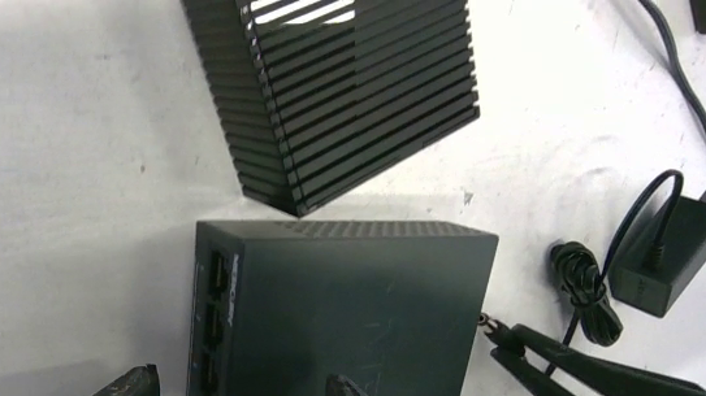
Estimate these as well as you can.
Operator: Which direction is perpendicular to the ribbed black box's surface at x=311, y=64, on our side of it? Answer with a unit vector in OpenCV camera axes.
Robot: (0.64, 0.14, -0.76)
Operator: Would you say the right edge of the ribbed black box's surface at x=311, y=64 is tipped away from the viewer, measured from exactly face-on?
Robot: Yes.
